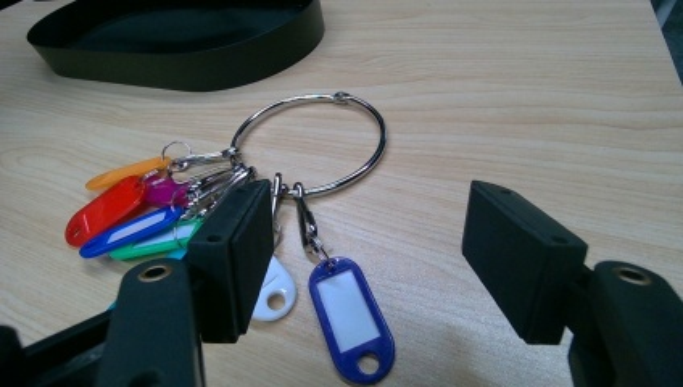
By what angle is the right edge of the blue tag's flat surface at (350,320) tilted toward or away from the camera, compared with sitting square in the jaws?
8 degrees toward the camera
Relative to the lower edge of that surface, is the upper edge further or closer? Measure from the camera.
further
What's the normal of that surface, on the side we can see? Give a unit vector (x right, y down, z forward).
[-0.13, -0.65, -0.75]
